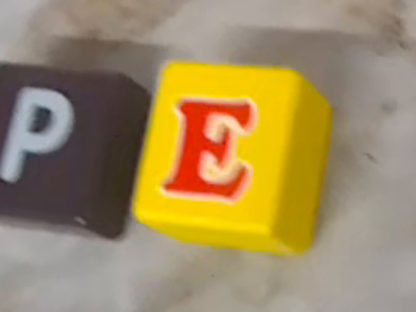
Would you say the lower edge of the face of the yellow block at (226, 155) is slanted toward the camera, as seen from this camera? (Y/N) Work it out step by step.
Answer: Normal (right, down, forward): (-0.41, -0.26, -0.87)
Result: Y
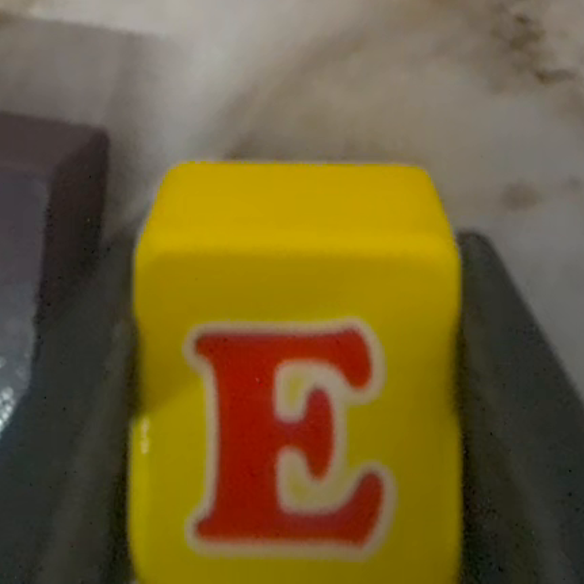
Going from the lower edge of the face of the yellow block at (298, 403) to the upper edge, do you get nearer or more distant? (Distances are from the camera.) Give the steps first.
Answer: Normal (right, down, forward): (0.00, 0.38, -0.92)
Result: nearer
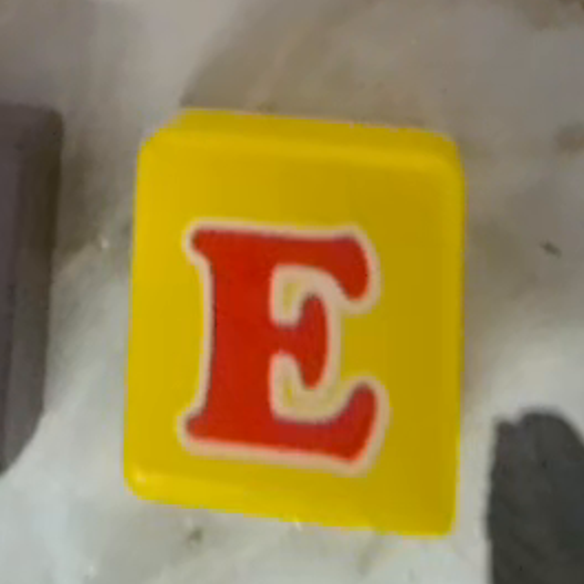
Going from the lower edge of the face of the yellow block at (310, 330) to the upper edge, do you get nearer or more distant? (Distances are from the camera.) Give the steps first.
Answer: Normal (right, down, forward): (-0.09, 0.21, -0.97)
Result: nearer
